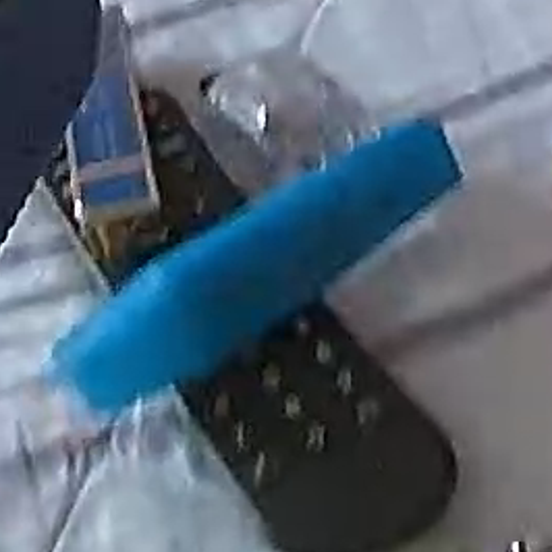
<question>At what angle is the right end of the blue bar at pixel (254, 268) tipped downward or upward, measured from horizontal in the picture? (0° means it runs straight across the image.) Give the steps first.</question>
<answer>Ends: right (443, 130); left (62, 396)
Result: 35 degrees up.</answer>
